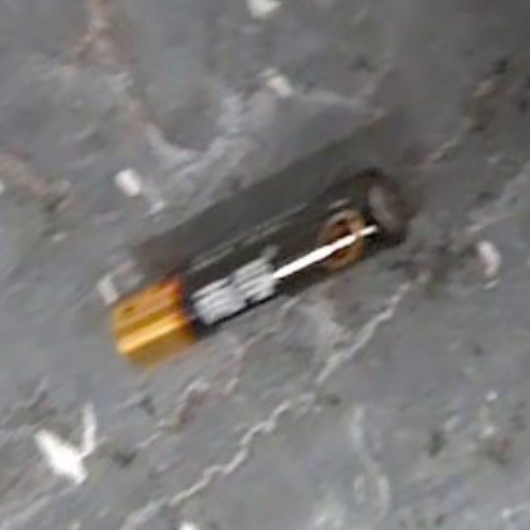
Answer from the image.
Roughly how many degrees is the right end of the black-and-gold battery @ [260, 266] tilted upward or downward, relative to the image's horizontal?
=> upward by 27°
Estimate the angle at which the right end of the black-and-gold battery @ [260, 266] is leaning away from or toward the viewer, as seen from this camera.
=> toward the viewer by 29°
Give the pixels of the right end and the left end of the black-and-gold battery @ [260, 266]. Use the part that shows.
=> [400, 194] and [114, 342]
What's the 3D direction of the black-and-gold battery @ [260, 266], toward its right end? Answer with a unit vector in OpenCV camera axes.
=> [0.80, -0.39, -0.47]
